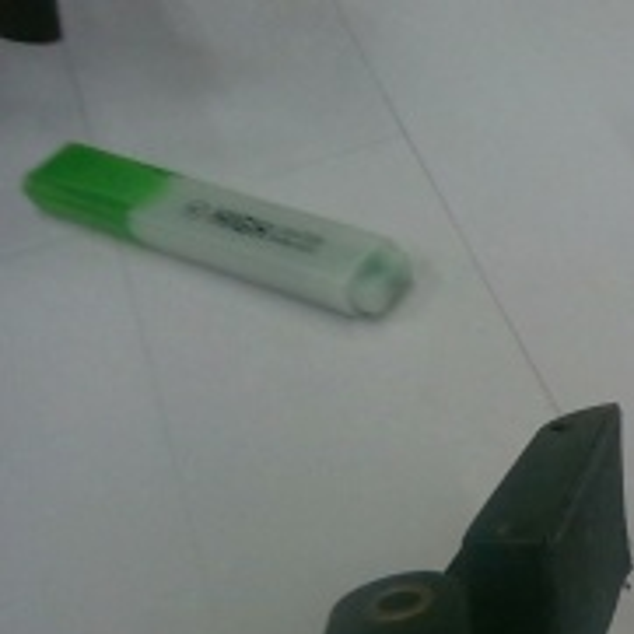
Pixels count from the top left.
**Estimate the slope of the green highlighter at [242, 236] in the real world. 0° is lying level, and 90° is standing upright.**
1 degree.

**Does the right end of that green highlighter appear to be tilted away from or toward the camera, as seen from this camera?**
Toward the camera.

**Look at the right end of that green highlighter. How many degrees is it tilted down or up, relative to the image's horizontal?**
Down by 17 degrees.

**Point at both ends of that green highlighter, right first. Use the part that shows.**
[407, 287] and [29, 168]

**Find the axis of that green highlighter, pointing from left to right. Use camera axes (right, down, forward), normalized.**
[0.74, 0.25, -0.62]

